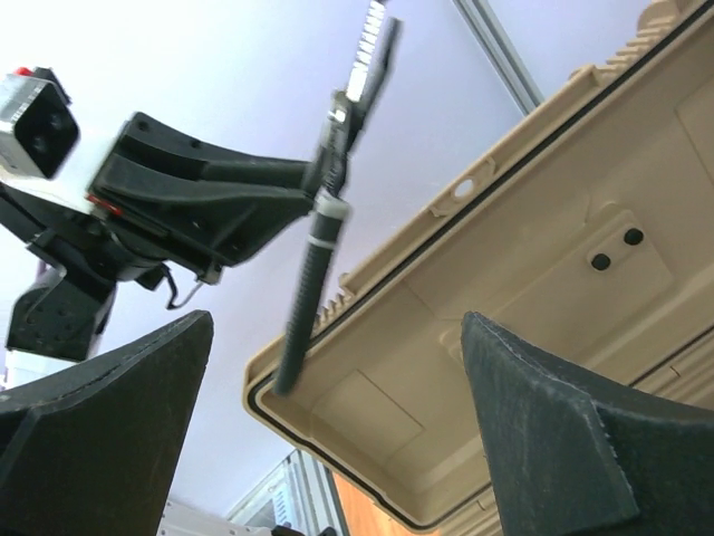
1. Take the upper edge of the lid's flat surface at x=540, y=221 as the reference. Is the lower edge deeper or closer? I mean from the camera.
deeper
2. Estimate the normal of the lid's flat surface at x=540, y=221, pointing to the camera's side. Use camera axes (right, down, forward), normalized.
[0.02, 0.41, -0.91]
